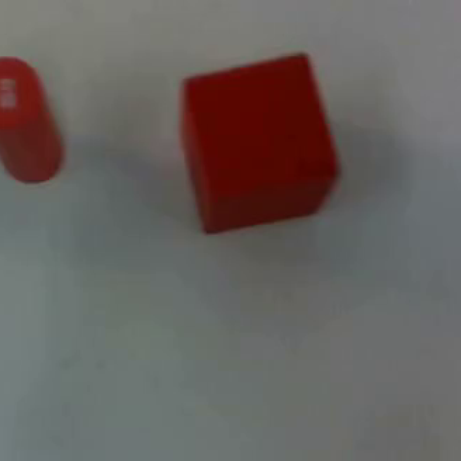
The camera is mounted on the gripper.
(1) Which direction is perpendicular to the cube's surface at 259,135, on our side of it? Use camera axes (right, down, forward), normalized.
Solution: (0.08, -0.29, -0.95)
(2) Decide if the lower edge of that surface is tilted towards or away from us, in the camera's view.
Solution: towards us
